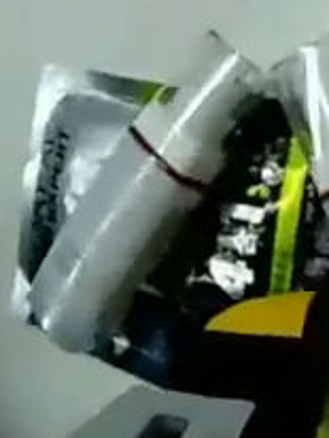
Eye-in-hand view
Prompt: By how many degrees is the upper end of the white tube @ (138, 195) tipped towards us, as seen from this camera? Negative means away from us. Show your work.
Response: Ends: upper (238, 55); lower (56, 342)
Axis, lower to upper (right, down, forward): x=0.55, y=-0.78, z=-0.29
Result: 19

